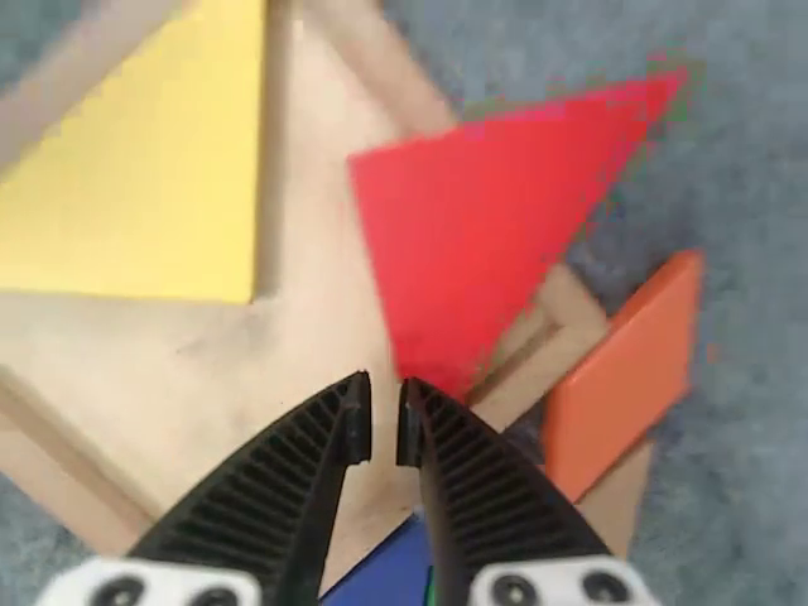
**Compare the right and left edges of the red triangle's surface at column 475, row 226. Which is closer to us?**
the left edge

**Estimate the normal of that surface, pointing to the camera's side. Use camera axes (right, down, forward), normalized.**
(0.18, 0.09, -0.98)

